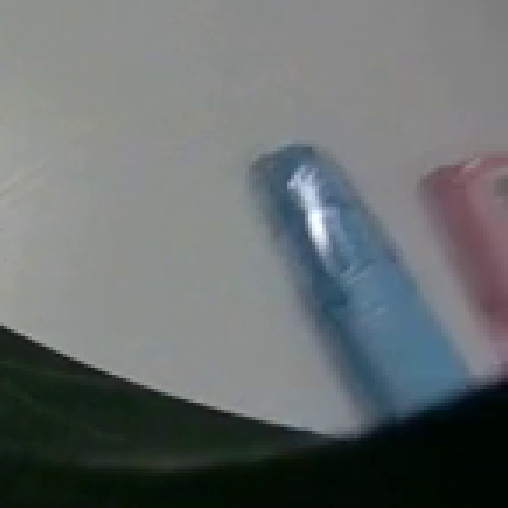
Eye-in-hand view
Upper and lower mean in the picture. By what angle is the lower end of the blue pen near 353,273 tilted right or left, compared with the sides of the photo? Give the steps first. Ends: lower 430,408; upper 283,148
Result: 30° right
